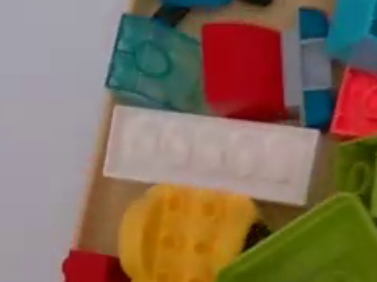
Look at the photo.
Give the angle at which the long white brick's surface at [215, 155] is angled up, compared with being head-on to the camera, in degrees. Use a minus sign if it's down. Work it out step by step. Normal (right, down, forward): (-0.44, -0.08, -0.90)
Result: 4
